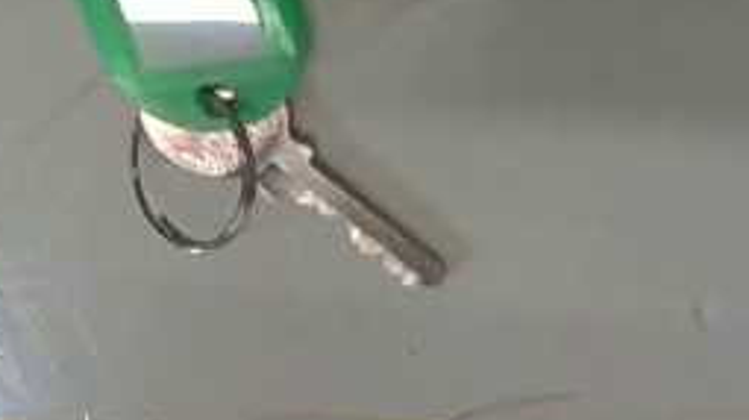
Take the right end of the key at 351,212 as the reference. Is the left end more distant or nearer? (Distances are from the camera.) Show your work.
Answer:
Ends: left 263,146; right 441,280
Axis, right to left (right, down, forward): (-0.77, -0.58, -0.26)
Result: nearer
